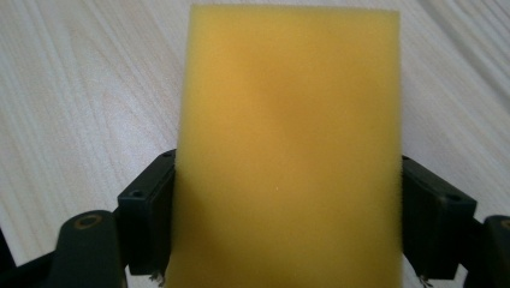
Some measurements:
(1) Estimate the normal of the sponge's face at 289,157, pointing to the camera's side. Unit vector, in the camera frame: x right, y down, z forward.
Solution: [-0.02, -0.05, -1.00]
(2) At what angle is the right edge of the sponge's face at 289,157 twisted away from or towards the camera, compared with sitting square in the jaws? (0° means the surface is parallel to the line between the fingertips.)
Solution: 2° towards
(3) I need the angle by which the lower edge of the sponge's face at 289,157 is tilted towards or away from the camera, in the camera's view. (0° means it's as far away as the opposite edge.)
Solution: 0°
